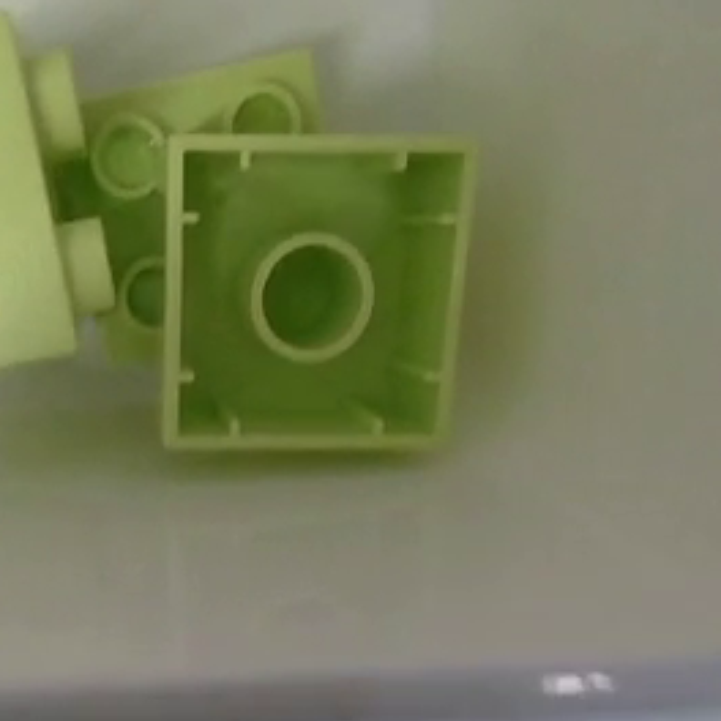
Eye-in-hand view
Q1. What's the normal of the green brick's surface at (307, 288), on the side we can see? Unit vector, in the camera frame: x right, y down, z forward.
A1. (0.30, 0.17, -0.94)

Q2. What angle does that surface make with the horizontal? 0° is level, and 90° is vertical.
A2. 7 deg

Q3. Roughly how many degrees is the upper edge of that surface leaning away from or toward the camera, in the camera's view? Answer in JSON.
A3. {"direction": "toward", "degrees": 7}

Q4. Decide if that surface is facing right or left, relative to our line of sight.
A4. Right

